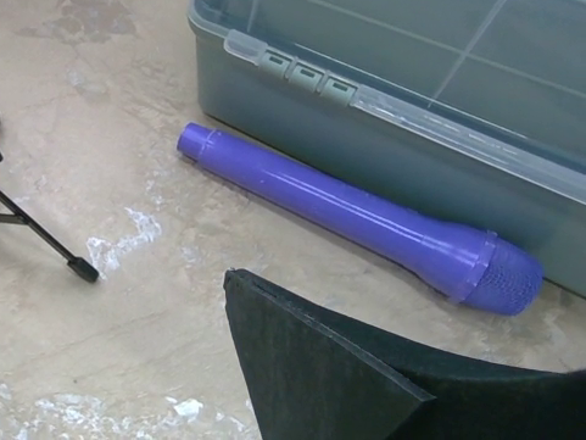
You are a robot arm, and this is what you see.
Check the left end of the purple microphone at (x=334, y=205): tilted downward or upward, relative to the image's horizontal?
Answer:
Upward
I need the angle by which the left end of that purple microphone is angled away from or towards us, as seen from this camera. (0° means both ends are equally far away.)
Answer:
3 degrees away from us
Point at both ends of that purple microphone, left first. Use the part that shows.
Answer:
(x=180, y=136) and (x=537, y=295)
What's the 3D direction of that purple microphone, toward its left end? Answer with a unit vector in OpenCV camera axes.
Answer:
[-0.90, -0.44, 0.09]
